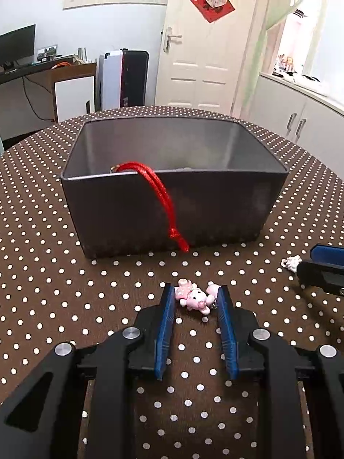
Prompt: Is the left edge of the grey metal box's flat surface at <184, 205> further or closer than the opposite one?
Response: Closer.

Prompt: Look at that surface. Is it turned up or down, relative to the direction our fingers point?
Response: Down.

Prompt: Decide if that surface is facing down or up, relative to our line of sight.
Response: Down.

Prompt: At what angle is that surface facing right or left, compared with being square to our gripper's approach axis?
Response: Right by 18°.

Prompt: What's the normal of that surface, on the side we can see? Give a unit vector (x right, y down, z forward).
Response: (0.19, 0.73, -0.66)

